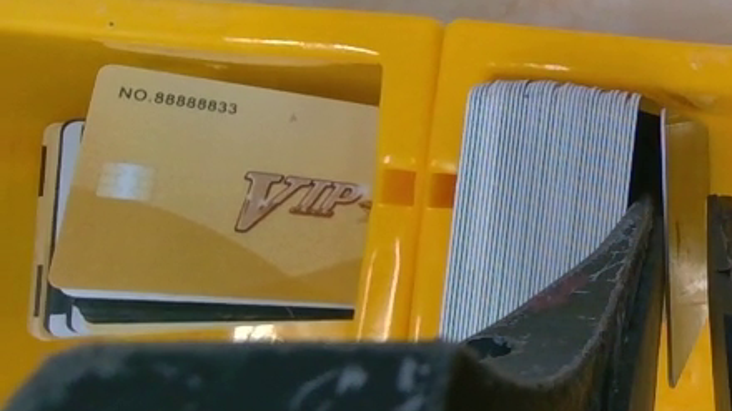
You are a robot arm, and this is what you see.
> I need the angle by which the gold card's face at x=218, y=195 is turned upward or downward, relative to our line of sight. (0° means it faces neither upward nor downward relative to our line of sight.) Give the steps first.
Normal (right, down, forward): x=-0.07, y=0.09, z=-0.99
Result: down by 4 deg
